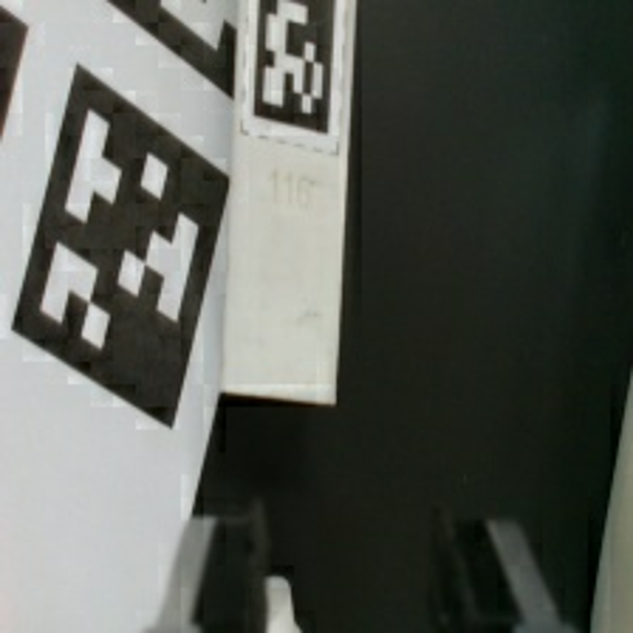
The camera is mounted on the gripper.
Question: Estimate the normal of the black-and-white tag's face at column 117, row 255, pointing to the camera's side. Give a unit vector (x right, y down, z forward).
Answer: (0.18, 0.04, -0.98)

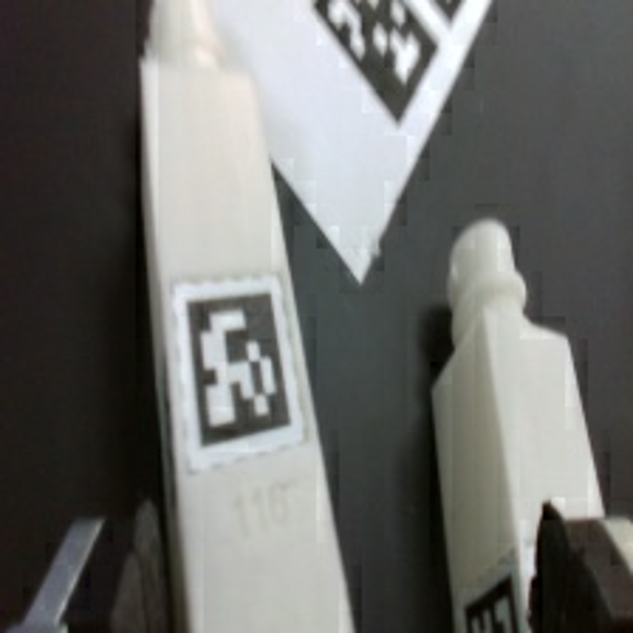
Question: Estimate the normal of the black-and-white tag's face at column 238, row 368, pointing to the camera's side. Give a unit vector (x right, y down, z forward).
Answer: (0.28, -0.54, -0.79)

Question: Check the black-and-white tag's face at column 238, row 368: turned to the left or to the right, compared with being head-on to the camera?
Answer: right

